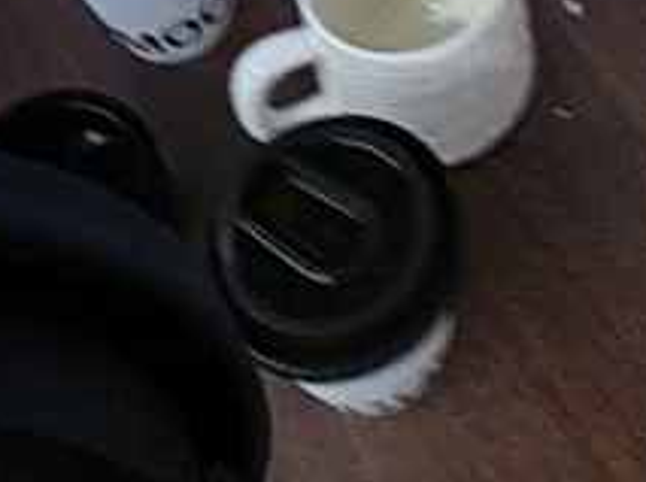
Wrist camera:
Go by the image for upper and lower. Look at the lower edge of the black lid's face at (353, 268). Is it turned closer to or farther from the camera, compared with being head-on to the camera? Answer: Closer
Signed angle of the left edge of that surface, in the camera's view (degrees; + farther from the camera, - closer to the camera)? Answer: 6
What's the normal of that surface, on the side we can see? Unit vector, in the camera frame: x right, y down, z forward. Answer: (-0.13, -0.35, -0.93)
